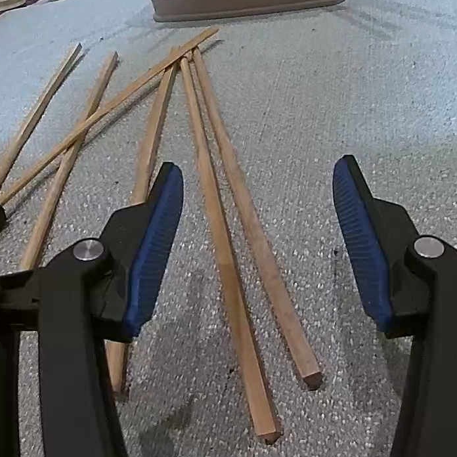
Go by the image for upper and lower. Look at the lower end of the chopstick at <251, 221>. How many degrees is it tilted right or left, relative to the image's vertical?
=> Right by 20°
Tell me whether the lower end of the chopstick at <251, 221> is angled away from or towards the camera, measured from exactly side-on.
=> Towards
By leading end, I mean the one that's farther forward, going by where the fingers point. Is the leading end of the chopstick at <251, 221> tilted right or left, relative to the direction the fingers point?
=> Left
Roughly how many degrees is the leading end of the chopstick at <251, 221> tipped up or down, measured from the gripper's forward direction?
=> Up by 13°
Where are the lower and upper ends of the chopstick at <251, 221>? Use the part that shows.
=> <315, 388> and <194, 49>
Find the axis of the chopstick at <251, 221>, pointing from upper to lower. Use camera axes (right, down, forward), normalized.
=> x=0.21, y=0.75, z=-0.63
